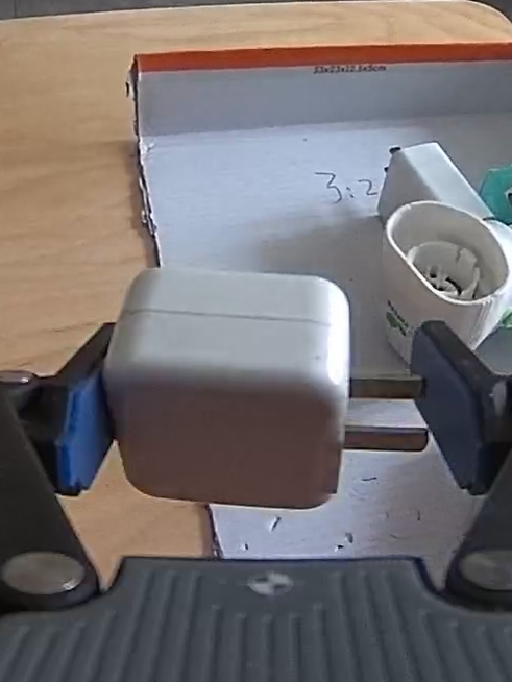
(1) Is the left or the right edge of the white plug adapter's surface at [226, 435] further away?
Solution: left
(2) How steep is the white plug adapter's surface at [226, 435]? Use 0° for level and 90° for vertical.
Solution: 78 degrees
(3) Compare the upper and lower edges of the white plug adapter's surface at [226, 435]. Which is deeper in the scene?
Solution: lower
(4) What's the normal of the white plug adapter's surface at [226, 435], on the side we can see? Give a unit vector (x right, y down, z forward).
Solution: (-0.09, 0.67, -0.74)
